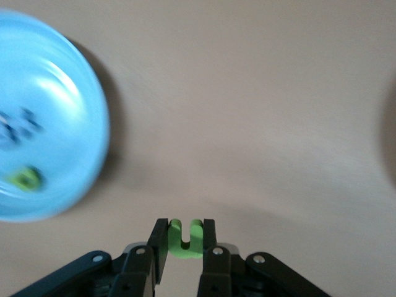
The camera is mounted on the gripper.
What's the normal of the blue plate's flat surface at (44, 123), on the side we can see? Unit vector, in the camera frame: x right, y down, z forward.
(-0.03, 0.10, -0.99)
